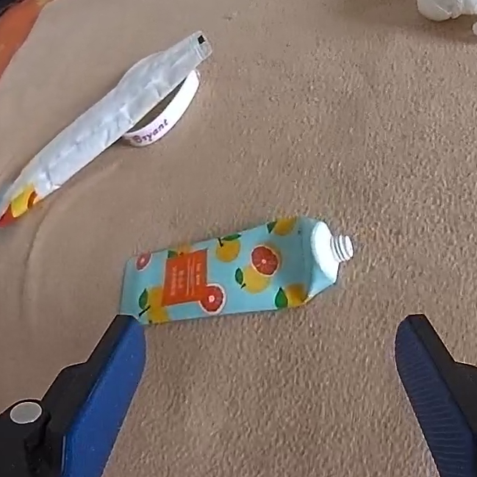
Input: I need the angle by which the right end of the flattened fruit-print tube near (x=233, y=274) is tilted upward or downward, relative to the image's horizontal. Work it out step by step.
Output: Ends: right (x=352, y=247); left (x=114, y=298)
Result: 12 degrees up.
